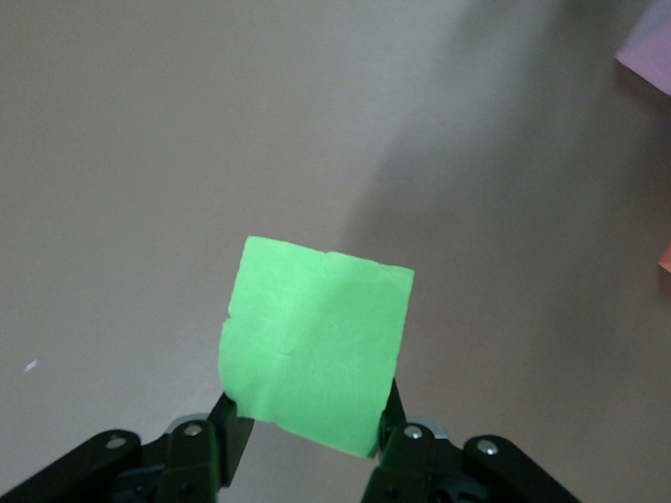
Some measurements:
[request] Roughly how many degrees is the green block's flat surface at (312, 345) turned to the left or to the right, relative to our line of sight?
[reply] 7° left
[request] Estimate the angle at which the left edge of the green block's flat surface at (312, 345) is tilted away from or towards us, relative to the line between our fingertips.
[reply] 3° away
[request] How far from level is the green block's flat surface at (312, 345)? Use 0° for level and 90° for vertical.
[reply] 14°
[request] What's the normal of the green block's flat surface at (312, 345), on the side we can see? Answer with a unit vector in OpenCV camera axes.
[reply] x=-0.07, y=-0.24, z=-0.97
